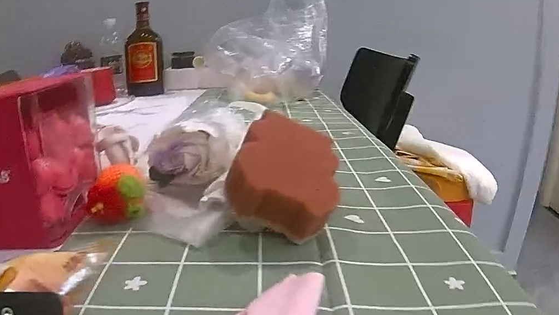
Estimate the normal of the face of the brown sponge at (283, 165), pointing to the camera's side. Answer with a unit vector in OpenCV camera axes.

(0.41, -0.76, -0.49)

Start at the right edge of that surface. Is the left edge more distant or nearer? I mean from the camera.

nearer

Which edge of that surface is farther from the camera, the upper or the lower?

the upper edge

